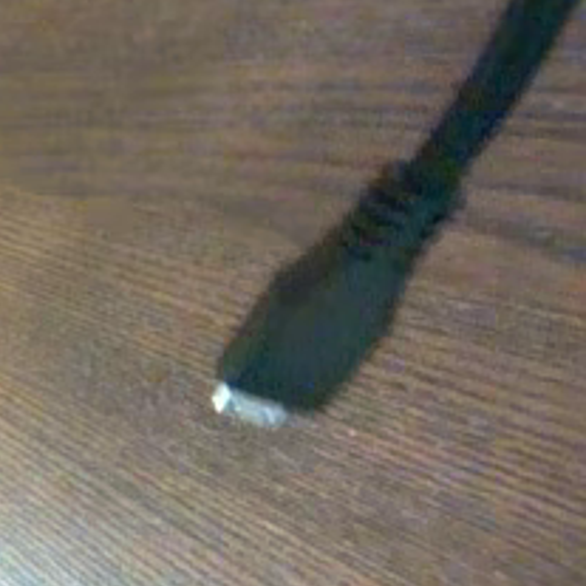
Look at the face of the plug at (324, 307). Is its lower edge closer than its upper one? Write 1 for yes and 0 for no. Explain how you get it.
Normal (right, down, forward): x=-0.48, y=-0.39, z=-0.79
Result: 1

